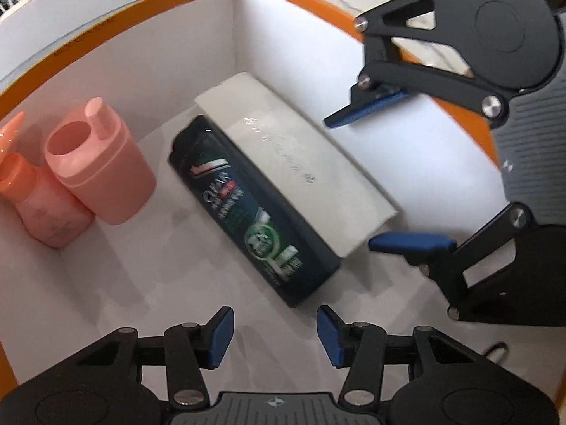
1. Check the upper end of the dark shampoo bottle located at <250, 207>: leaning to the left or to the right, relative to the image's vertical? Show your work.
Ends: upper <183, 127>; lower <317, 288>
Result: left
